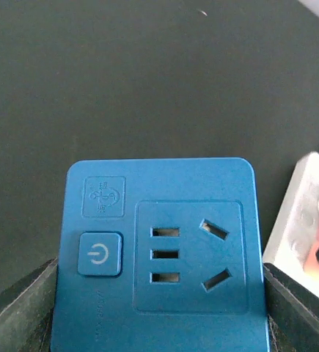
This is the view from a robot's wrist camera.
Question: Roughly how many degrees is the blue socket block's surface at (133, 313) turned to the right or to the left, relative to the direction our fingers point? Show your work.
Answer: Normal (right, down, forward): (-0.06, -0.26, -0.96)
Fingers: (0.01, -0.42, 0.91)
Result: 4° left

